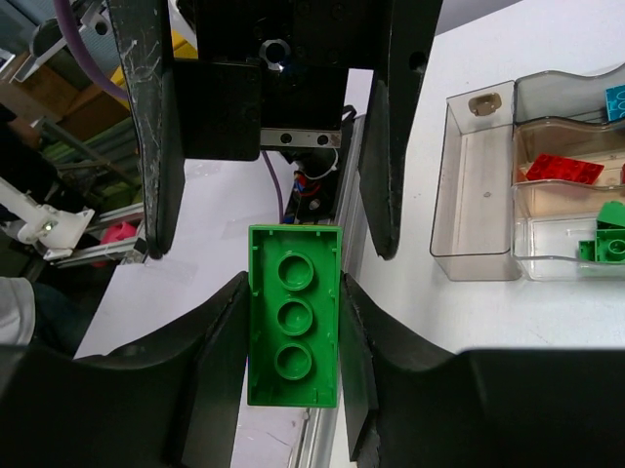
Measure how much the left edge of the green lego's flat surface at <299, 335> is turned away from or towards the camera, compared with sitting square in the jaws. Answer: away from the camera by 3°
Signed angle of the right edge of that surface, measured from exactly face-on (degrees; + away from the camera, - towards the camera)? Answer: -5
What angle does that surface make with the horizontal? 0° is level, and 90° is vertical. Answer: 44°
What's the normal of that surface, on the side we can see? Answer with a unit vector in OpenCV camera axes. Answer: (-0.05, -0.05, -1.00)
